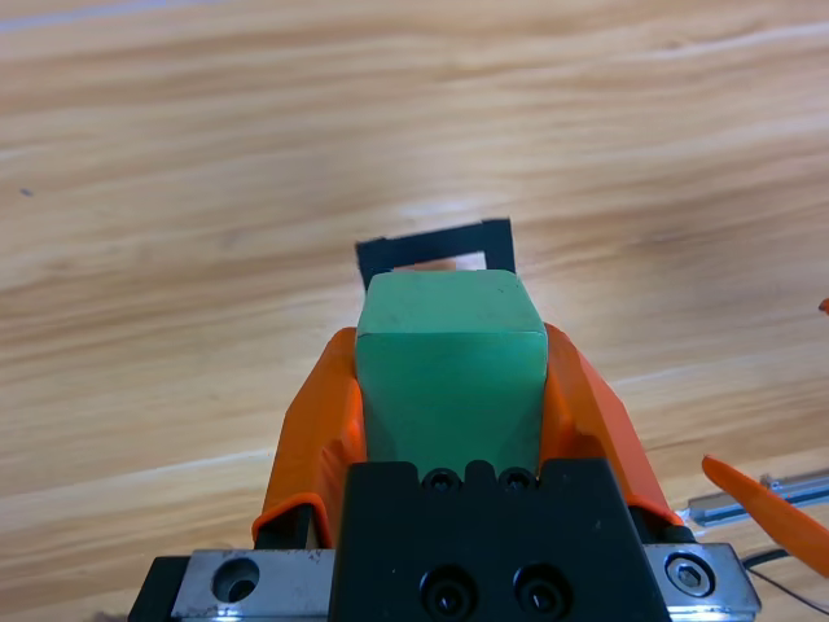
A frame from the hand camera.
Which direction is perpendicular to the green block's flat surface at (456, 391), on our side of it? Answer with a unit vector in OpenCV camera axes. [-0.01, 0.31, -0.95]
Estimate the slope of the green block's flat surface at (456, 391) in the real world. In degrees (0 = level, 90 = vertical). 8°.
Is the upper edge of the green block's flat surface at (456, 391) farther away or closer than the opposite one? Closer.
